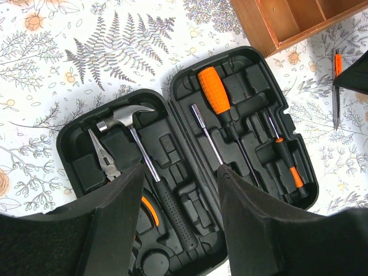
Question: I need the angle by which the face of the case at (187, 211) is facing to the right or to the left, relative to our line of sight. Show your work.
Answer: Normal (right, down, forward): [0.18, 0.02, -0.98]
Result: right by 12 degrees

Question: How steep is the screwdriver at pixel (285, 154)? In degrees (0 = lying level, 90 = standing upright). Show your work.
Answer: Ends: lower (305, 197); upper (267, 114)
Axis, upper to lower (right, down, forward): [0.43, 0.90, 0.02]
Up: [0.18, -0.01, -0.98]
Result: 3 degrees

